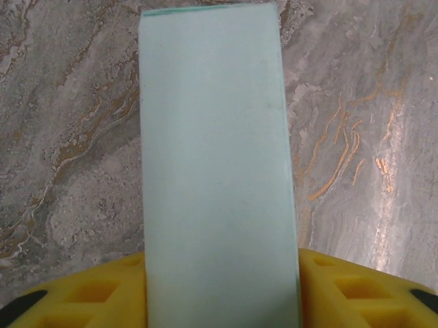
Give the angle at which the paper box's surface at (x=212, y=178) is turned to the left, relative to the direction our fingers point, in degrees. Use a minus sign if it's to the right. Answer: 3
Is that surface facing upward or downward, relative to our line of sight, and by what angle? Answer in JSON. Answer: {"direction": "up", "degrees": 1}
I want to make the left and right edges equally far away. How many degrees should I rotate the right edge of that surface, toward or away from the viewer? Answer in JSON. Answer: {"turn": "away", "degrees": 5}
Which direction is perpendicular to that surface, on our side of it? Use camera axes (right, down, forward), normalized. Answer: x=-0.07, y=-0.07, z=-1.00
